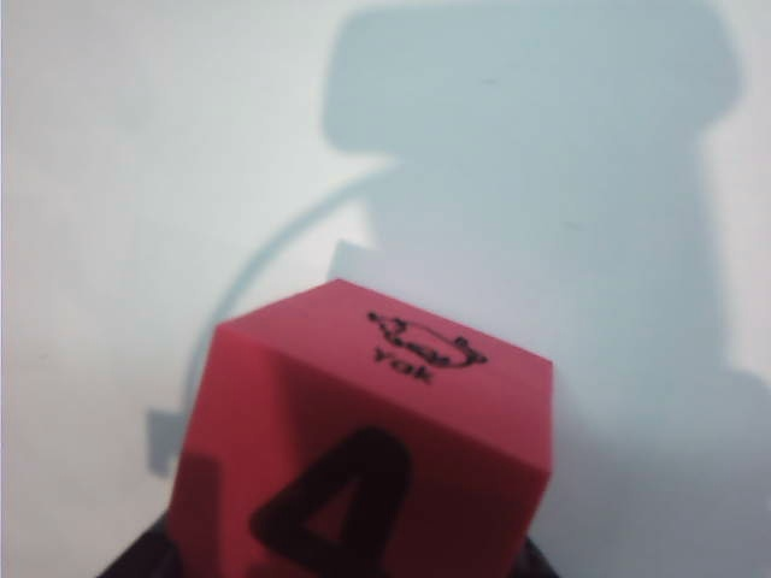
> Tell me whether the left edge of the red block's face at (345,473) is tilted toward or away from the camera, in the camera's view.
Away
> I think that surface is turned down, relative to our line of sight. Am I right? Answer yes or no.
Yes
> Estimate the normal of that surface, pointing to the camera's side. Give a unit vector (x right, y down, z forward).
(-0.24, 0.14, -0.96)
